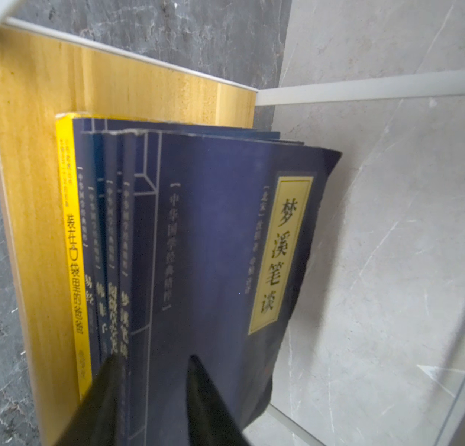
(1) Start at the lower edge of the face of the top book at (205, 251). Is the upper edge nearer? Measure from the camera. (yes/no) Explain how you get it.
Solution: Normal (right, down, forward): (0.77, 0.26, -0.58)
Result: yes
